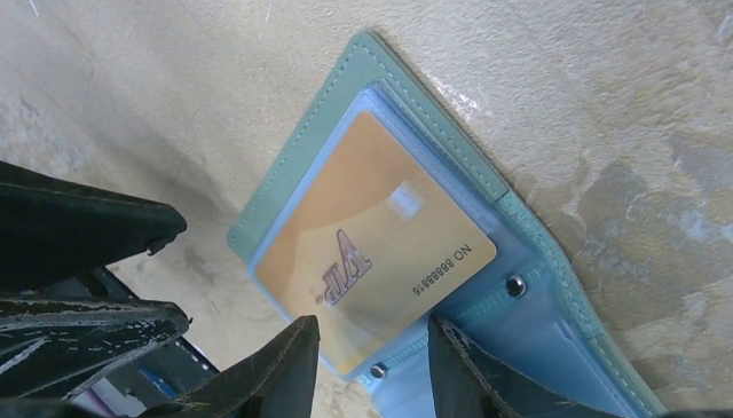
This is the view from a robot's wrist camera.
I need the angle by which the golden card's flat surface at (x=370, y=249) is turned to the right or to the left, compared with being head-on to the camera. left by 35 degrees
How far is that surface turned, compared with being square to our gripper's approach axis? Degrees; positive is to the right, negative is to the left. -34
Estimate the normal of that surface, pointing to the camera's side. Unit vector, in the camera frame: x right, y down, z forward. x=-0.54, y=0.28, z=-0.79
